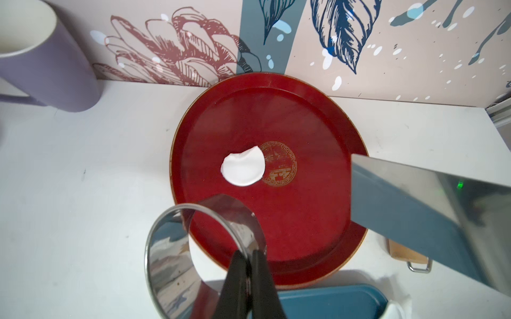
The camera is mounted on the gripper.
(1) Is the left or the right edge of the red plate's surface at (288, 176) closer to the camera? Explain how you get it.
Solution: Normal (right, down, forward): (0.18, -0.36, -0.91)
Result: Left.
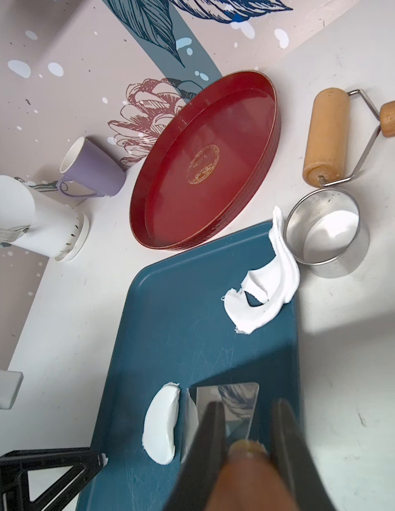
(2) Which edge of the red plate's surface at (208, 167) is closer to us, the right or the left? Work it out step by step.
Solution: Normal (right, down, forward): (-0.68, -0.40, -0.61)
Result: Right.
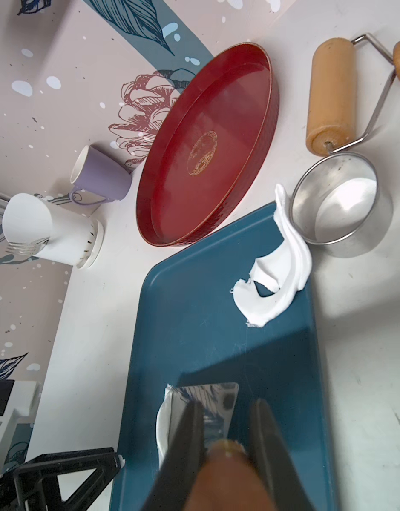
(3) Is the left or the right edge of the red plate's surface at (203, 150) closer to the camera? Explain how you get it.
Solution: Normal (right, down, forward): (-0.75, -0.31, -0.58)
Result: Right.
